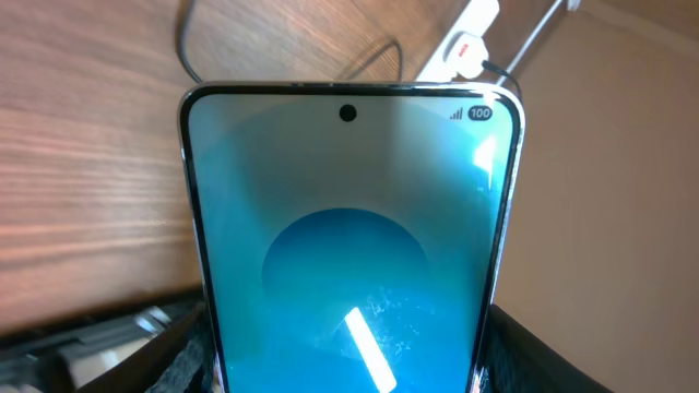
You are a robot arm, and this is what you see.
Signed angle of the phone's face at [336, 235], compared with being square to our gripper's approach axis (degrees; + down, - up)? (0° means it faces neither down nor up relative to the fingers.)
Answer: -8
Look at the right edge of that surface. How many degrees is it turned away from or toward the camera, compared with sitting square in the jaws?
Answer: Toward the camera by 1 deg.
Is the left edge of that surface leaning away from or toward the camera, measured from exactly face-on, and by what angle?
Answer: Away from the camera by 3 deg.
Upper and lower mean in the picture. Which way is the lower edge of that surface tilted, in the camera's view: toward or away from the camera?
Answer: Away from the camera.
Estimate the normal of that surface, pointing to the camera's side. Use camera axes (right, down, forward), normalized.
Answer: (-0.02, 0.31, -0.95)
